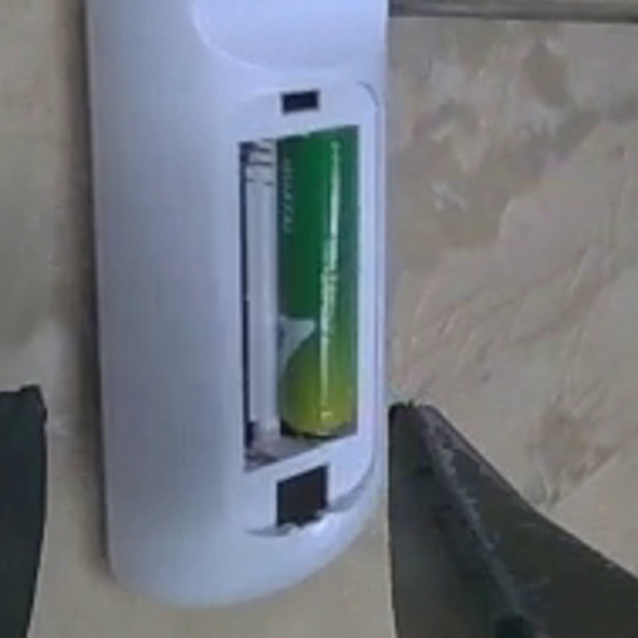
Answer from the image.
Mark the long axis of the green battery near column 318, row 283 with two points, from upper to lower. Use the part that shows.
column 316, row 130 and column 320, row 437
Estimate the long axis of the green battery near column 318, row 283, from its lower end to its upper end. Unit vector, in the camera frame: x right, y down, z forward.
(-0.01, -0.94, -0.33)
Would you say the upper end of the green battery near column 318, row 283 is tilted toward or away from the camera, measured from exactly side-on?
toward the camera
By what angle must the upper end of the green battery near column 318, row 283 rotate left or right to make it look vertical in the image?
turn it 1 degree right
